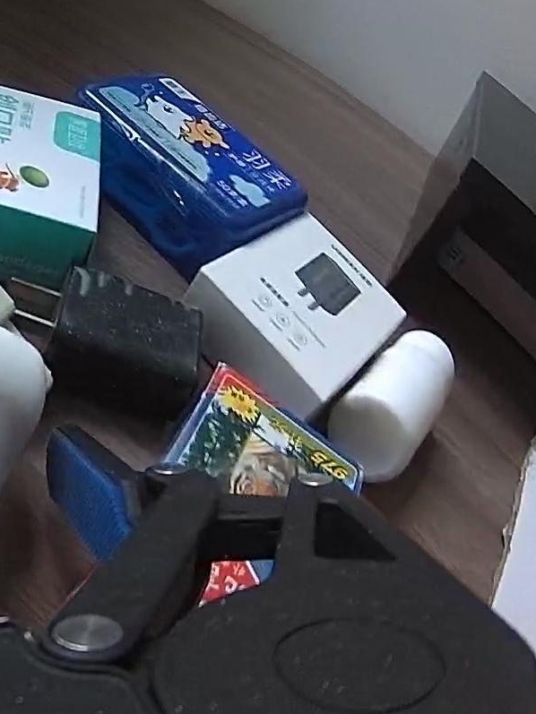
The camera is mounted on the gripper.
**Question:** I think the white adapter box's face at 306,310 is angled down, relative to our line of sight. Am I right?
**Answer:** nope

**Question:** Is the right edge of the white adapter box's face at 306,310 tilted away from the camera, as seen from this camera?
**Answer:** yep

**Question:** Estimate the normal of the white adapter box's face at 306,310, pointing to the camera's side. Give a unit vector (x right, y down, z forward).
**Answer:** x=0.50, y=-0.58, z=-0.64

